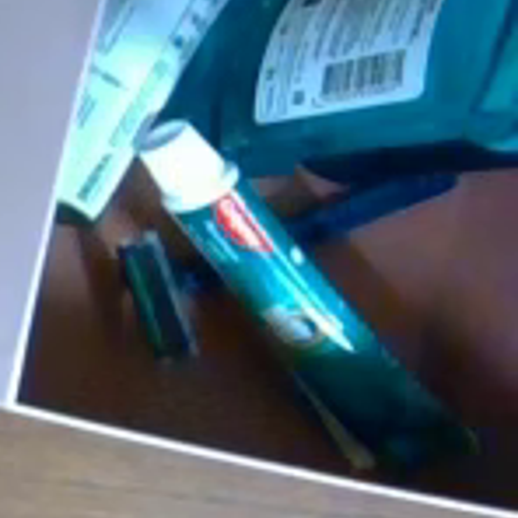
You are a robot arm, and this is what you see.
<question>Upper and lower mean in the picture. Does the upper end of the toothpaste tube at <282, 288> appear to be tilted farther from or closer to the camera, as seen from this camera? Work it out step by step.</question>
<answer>Ends: upper <155, 126>; lower <423, 469>
Axis, lower to upper (right, down, forward): (-0.47, -0.74, -0.47)
Result: Closer to the camera.</answer>
